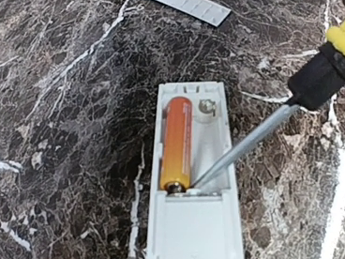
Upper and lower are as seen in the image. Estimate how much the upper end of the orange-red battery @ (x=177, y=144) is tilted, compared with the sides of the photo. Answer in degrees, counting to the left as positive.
-2
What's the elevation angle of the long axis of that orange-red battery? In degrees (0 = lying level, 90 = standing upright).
19 degrees
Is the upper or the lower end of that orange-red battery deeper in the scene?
upper
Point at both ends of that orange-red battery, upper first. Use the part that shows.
(x=179, y=97) and (x=176, y=192)
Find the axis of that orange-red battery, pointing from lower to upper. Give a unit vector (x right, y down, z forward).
[0.04, -0.73, 0.69]
